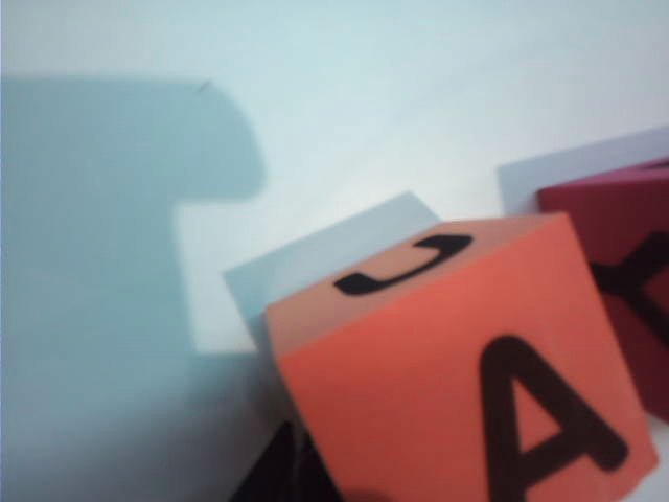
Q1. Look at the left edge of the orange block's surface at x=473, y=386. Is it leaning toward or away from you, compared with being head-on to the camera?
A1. toward

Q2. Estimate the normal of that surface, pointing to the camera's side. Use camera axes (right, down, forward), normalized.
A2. [0.16, 0.01, -0.99]

